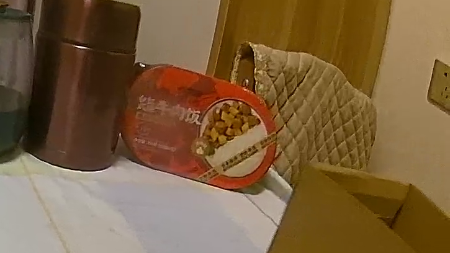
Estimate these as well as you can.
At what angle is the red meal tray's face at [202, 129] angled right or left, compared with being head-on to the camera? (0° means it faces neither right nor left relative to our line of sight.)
15° right
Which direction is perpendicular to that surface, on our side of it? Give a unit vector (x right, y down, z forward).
[0.30, 0.05, -0.95]
